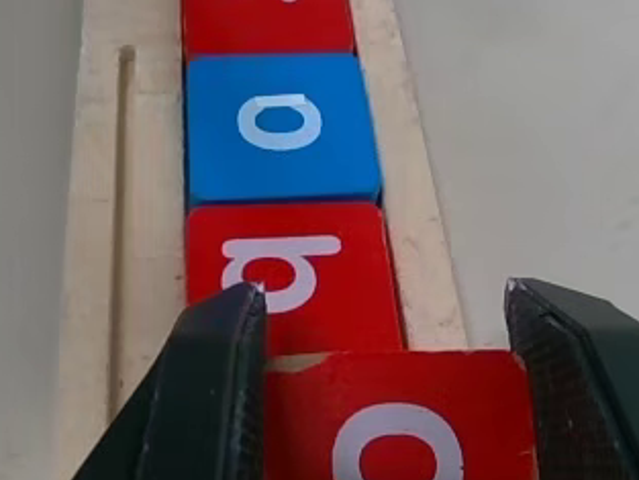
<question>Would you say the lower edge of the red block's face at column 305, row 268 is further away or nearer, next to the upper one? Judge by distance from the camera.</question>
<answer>nearer</answer>
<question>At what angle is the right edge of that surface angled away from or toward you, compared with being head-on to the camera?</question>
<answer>away from me by 5 degrees</answer>
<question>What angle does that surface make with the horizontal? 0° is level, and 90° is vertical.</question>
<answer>2 degrees</answer>
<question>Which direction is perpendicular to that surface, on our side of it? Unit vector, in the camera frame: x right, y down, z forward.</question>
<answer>x=0.10, y=-0.50, z=-0.86</answer>
